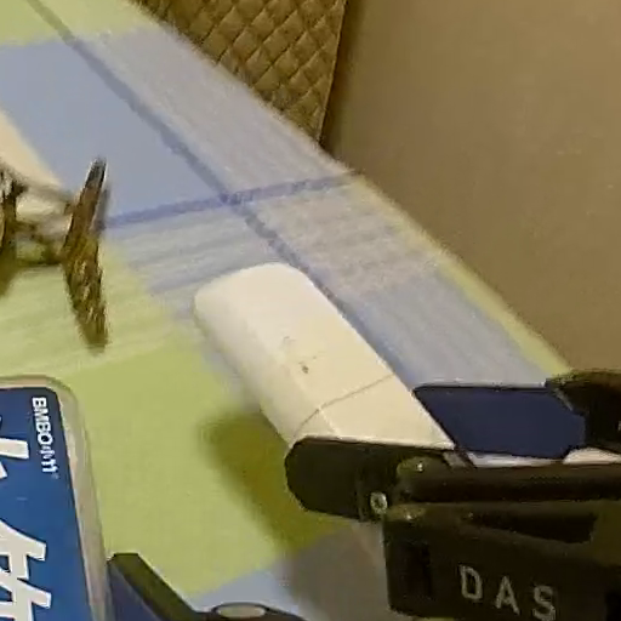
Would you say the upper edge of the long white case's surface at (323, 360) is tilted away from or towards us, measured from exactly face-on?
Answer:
Away.
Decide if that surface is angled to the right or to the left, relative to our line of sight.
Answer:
Right.
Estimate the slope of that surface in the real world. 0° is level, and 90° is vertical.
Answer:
4°.
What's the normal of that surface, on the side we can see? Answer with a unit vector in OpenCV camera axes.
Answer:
[0.32, -0.70, -0.64]
